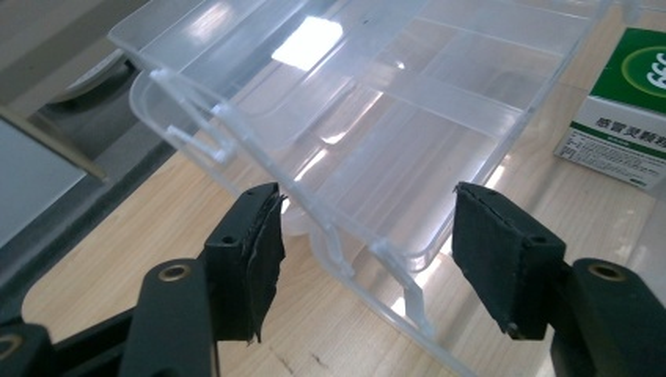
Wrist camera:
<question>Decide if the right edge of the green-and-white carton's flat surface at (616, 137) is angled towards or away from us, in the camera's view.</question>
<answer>Towards us</answer>
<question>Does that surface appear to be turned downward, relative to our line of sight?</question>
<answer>Yes</answer>
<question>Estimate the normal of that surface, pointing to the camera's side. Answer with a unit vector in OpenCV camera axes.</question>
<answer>(-0.65, 0.70, -0.30)</answer>
